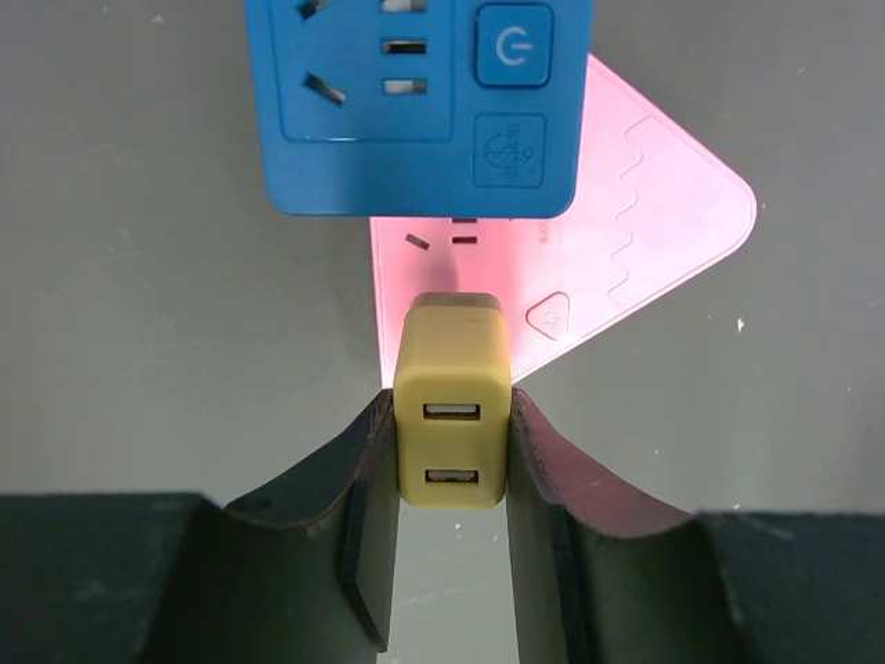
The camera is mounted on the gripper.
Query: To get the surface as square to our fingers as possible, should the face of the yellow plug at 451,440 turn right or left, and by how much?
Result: turn it 2° left
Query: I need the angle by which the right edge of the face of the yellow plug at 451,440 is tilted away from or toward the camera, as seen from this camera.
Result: 1° away
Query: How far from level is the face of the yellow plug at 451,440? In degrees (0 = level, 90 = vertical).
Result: 9°
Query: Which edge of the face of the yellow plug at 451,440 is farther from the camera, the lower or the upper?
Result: lower
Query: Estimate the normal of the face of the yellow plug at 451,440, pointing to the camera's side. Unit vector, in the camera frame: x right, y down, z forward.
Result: (0.00, 0.37, -0.93)
